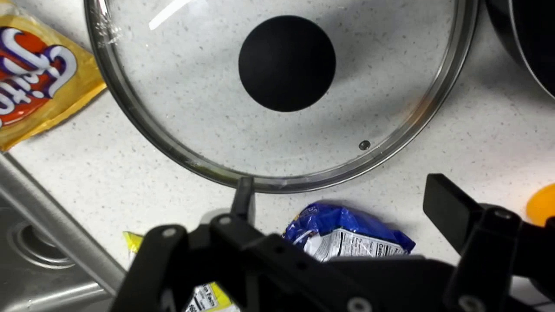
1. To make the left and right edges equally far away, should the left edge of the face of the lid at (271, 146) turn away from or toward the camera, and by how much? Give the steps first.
Normal (right, down, forward): x=0.02, y=0.54, z=-0.84
Result: turn it away from the camera by 1°
